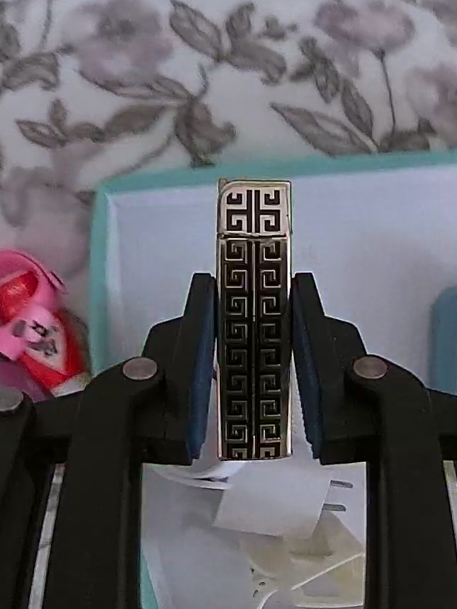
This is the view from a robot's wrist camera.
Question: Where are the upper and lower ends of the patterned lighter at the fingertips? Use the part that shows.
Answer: (258, 179) and (250, 461)

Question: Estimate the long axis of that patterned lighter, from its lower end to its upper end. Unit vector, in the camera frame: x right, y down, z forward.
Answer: x=0.03, y=-1.00, z=-0.08

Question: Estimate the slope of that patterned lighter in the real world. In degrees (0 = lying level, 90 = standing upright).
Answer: 9 degrees

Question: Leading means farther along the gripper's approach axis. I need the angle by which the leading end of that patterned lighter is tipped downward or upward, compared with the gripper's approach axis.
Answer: 62 degrees up

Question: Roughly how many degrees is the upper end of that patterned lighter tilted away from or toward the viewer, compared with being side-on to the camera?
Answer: 8 degrees toward

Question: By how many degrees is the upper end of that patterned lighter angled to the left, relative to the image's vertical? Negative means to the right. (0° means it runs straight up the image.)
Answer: -2

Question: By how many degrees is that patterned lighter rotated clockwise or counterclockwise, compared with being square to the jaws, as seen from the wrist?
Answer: 2 degrees CW

